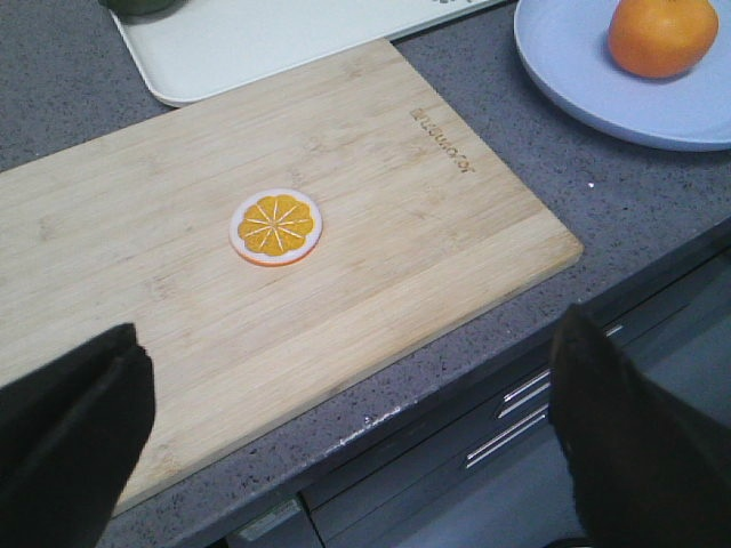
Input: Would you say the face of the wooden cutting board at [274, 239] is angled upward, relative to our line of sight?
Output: Yes.
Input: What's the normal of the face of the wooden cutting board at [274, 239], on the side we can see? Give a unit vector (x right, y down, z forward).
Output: x=0.01, y=-0.51, z=-0.86
